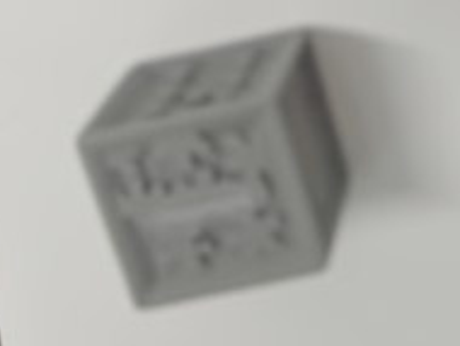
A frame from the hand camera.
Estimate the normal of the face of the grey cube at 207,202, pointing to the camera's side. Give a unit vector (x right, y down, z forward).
(-0.24, 0.42, -0.88)
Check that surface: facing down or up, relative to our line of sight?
Down.
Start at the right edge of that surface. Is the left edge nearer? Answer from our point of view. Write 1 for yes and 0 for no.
0
